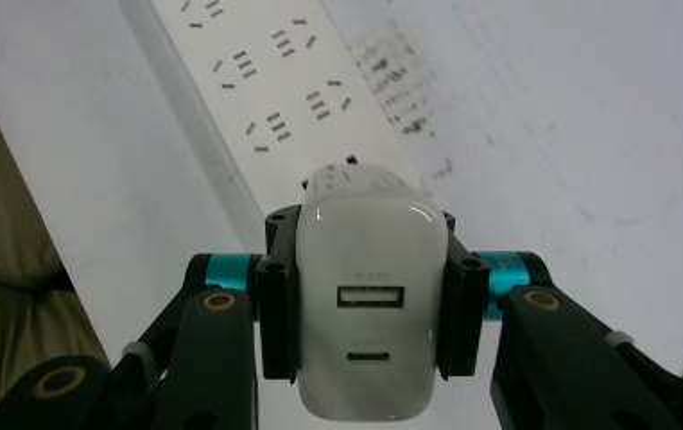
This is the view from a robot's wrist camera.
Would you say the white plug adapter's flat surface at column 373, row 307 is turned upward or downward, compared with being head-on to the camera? Down.
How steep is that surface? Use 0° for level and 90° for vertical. 18°.
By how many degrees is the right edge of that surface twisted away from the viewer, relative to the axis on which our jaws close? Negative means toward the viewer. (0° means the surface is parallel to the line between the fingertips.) -1
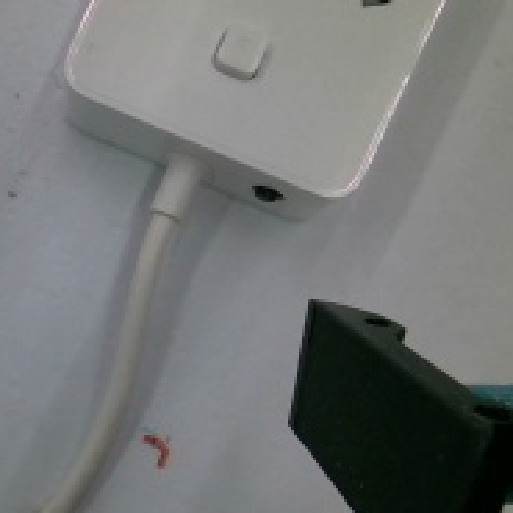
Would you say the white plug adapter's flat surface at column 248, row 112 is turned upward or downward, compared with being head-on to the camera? Up.
